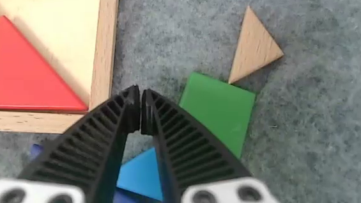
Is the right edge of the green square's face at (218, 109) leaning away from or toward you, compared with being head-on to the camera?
Away.
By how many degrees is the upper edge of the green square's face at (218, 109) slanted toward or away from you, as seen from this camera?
8° away.
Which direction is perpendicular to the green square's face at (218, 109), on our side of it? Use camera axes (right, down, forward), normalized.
x=0.08, y=-0.15, z=-0.98
